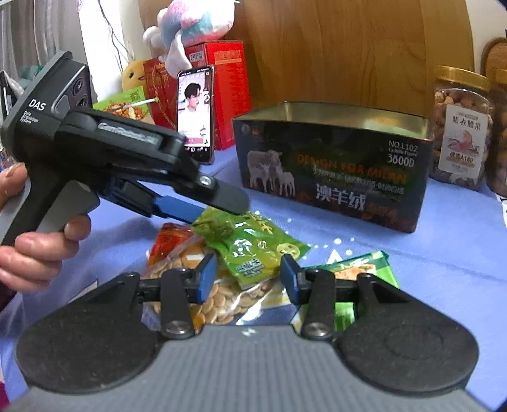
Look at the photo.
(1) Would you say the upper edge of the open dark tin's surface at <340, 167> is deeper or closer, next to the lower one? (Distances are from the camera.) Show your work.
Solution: Normal (right, down, forward): (-0.61, 0.47, -0.64)
Result: closer
